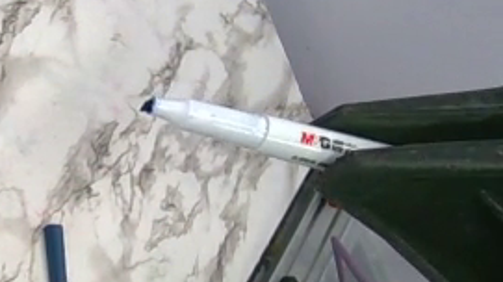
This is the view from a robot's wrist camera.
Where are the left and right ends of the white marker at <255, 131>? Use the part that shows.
<142, 105> and <379, 161>
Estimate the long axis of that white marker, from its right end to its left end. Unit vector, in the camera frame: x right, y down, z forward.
[-0.88, -0.24, -0.42]
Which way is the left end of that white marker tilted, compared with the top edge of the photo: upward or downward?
upward
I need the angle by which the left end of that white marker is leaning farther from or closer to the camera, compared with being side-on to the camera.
25 deg closer to the camera
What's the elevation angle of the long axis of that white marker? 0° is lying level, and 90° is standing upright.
33 deg
